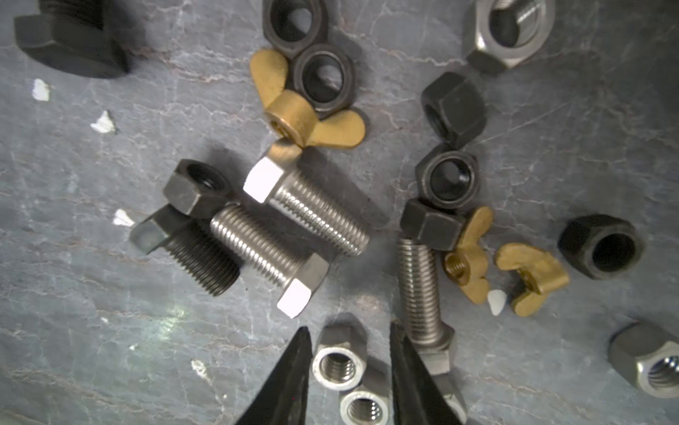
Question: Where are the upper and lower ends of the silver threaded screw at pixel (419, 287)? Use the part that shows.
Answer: (413, 236) and (426, 345)

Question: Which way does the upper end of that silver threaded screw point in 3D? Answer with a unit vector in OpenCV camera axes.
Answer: [-0.17, -0.97, -0.17]

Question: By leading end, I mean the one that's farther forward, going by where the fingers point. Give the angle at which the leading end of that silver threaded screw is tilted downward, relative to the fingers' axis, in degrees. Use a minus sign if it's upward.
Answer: -73

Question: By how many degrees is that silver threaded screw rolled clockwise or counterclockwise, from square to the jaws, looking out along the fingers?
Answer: counterclockwise by 11 deg

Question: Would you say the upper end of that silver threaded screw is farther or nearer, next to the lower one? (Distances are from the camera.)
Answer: nearer

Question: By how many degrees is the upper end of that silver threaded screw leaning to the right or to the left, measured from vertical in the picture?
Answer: to the left by 7 deg

